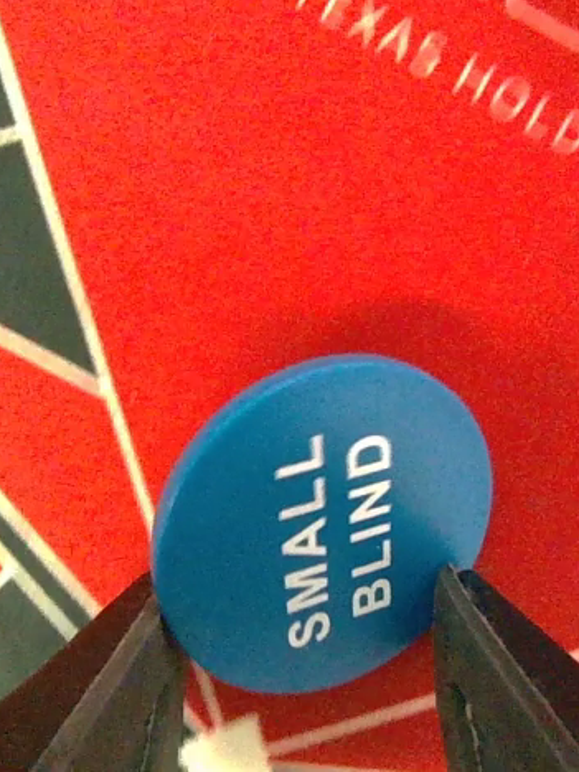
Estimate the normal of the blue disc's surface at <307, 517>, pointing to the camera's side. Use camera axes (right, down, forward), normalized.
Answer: x=0.32, y=0.32, z=-0.89
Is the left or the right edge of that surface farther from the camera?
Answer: the right edge
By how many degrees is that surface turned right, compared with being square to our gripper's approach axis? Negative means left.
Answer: 20
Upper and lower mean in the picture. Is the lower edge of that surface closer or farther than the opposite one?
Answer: farther
